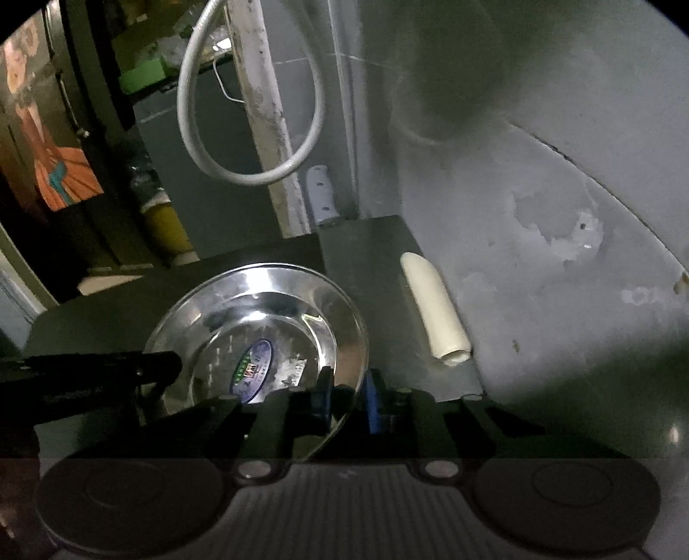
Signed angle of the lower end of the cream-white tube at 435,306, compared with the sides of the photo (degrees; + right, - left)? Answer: 23
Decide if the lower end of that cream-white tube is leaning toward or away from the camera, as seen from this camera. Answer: toward
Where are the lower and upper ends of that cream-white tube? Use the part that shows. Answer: 458,363 and 410,250
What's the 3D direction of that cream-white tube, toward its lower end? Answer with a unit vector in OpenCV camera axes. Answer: x=0.17, y=0.73, z=-0.66
